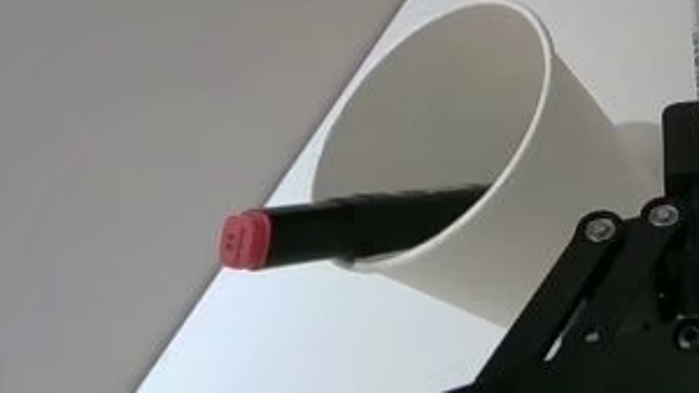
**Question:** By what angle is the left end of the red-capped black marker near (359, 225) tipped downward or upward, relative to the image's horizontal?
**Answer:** 8° down

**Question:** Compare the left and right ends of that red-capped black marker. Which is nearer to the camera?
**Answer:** left

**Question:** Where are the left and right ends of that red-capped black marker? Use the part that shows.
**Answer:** (219, 245) and (486, 207)

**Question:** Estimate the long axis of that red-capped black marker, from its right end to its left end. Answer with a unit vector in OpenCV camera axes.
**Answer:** x=-0.78, y=0.04, z=-0.63

